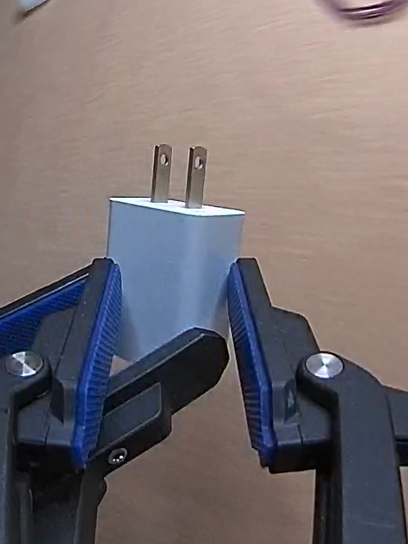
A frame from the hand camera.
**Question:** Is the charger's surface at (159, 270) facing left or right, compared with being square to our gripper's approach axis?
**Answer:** left

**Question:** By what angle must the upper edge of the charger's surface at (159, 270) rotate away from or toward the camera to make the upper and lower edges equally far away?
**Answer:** turn it toward the camera by 1 degree

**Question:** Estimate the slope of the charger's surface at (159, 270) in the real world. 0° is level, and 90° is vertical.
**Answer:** 9 degrees

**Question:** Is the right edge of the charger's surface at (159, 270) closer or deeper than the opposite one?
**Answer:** closer

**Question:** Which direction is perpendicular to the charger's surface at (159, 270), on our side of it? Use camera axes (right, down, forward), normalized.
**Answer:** [-0.43, -0.01, -0.90]

